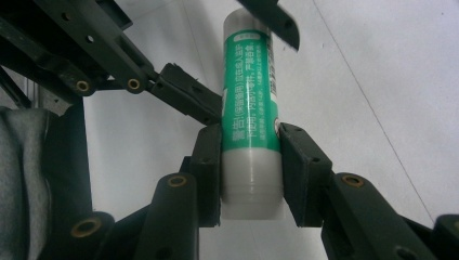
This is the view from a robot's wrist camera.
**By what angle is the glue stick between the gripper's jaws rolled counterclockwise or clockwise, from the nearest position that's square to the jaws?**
CCW by 1°

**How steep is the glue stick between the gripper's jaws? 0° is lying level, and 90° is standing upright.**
3°

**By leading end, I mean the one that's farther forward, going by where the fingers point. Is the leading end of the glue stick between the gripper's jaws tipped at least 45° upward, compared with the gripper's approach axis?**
yes

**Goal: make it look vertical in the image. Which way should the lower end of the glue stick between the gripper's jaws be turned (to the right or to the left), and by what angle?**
turn it left by 3°

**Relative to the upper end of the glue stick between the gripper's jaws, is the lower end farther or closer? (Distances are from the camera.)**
closer

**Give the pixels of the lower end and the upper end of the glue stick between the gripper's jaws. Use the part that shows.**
<254, 218> and <243, 8>

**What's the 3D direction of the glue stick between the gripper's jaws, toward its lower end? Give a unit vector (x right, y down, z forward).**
[0.02, 0.95, -0.32]

